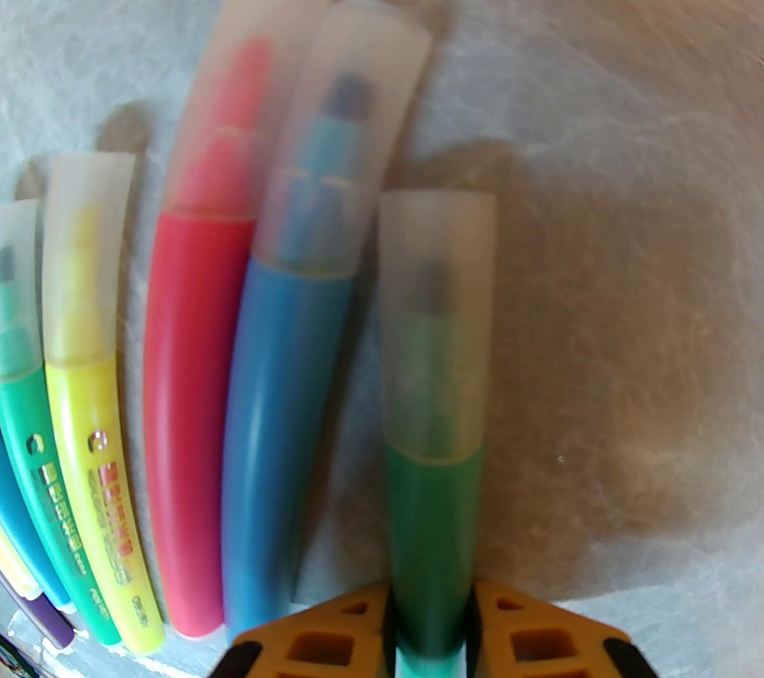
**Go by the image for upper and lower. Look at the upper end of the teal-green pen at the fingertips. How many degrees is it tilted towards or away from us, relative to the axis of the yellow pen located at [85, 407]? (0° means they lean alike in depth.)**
towards us by 5°

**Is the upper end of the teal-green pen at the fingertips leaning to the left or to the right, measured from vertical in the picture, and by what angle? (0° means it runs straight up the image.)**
to the right by 2°

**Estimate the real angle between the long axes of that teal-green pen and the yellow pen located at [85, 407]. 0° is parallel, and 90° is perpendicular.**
11°

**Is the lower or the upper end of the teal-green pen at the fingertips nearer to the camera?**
the upper end

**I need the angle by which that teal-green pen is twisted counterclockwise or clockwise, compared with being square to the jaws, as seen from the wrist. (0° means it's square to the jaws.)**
clockwise by 2°

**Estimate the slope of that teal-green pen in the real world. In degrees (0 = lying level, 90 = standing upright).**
1°

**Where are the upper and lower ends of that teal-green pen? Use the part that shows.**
[444, 191] and [424, 677]

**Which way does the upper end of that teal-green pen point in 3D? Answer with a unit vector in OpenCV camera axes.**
x=-0.01, y=-0.96, z=-0.29

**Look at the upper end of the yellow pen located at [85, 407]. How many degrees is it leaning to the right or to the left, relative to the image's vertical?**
to the left by 6°

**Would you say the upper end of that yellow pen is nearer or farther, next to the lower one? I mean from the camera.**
nearer

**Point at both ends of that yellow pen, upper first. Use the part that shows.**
[100, 152] and [148, 653]

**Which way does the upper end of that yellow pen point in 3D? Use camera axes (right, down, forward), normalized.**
x=0.17, y=-0.96, z=-0.23

